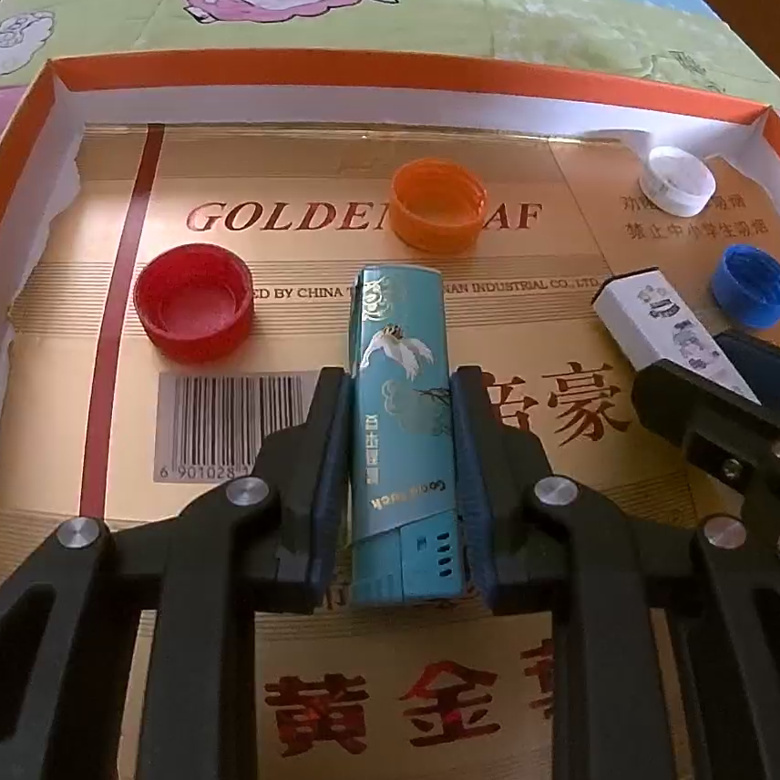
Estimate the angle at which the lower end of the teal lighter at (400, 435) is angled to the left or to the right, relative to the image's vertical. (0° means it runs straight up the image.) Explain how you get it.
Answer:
Ends: lower (406, 603); upper (394, 265)
Result: 2 deg to the right
